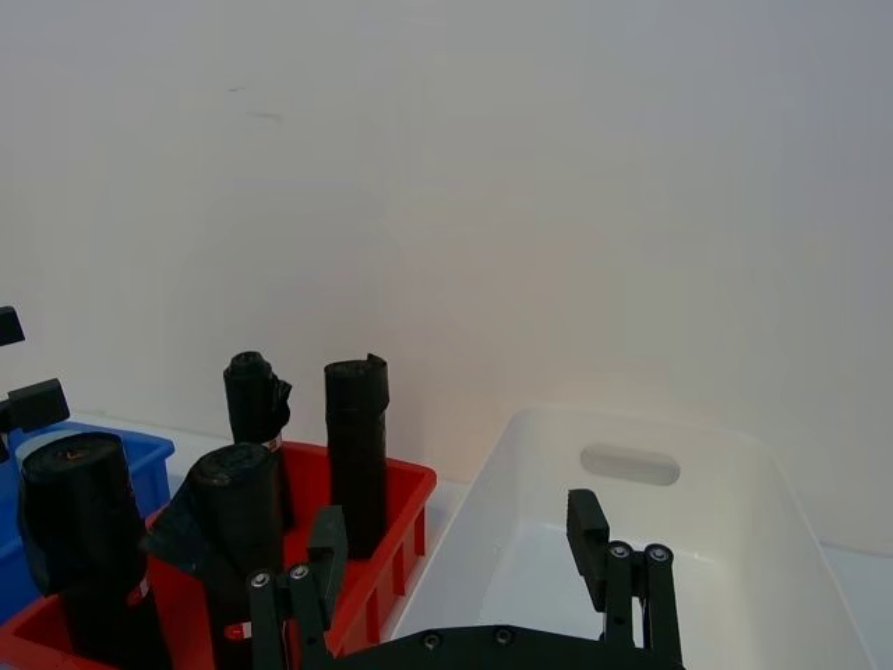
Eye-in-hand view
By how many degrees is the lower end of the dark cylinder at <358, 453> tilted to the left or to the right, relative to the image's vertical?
right by 4 degrees

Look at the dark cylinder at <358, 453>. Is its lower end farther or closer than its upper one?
farther

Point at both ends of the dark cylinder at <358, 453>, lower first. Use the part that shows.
<365, 557> and <351, 356>

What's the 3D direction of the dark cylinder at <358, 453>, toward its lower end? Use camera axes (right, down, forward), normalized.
[0.02, 0.96, 0.28]

